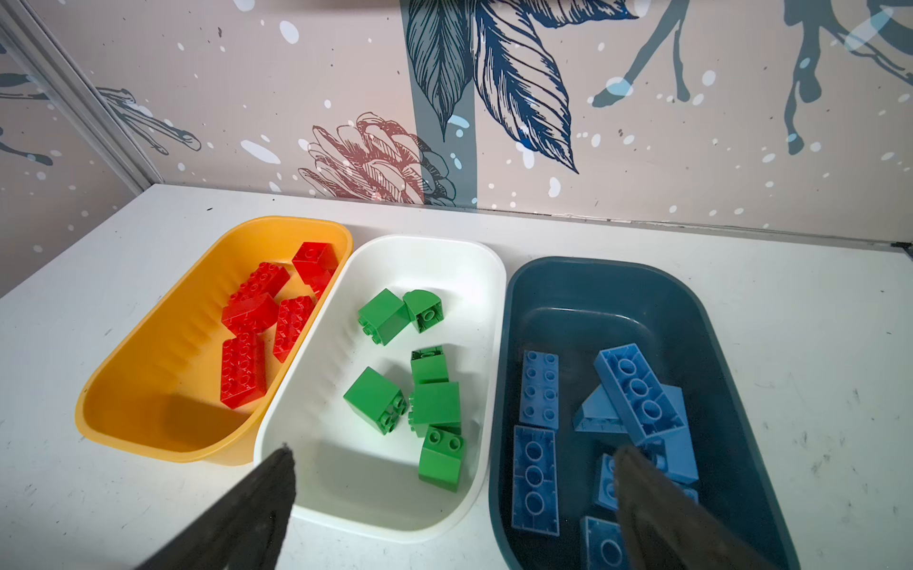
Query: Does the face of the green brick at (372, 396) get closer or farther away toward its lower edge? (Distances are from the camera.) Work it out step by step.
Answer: Normal (right, down, forward): (-0.06, -0.65, -0.75)
Result: closer
